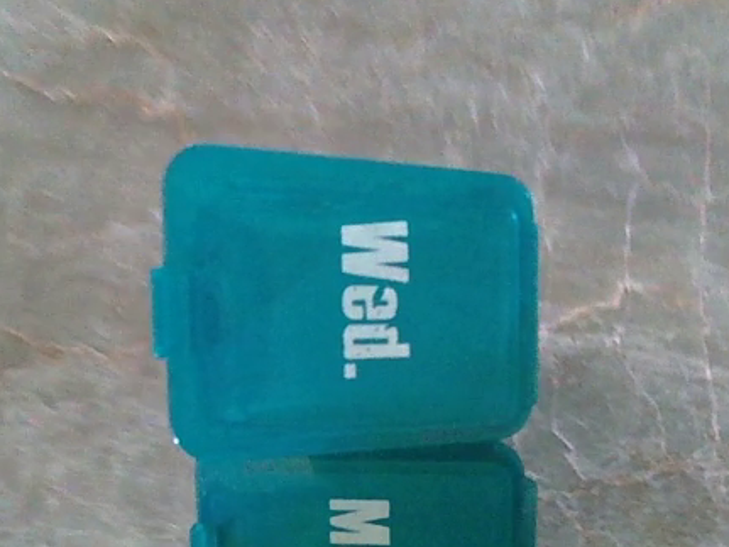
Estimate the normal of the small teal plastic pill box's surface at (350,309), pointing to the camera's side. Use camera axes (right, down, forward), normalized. (-0.11, -0.07, -0.99)
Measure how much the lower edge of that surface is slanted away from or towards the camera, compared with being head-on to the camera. 1 degree towards
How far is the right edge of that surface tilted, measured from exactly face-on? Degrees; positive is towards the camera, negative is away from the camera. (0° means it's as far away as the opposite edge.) 7
